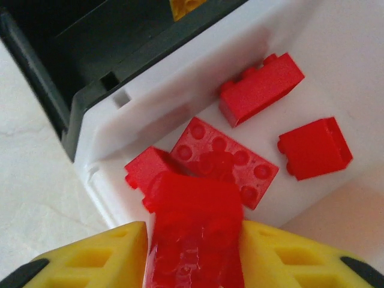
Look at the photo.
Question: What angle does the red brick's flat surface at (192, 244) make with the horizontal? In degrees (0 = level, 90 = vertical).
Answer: 13°

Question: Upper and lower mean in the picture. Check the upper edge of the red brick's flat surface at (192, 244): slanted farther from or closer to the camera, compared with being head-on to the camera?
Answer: closer

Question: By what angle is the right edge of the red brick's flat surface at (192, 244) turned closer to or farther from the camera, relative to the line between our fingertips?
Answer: 1° farther

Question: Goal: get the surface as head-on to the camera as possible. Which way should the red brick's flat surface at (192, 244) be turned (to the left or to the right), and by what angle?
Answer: turn it 1° left

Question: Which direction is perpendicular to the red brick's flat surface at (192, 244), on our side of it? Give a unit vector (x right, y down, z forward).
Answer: x=0.02, y=0.11, z=-0.99

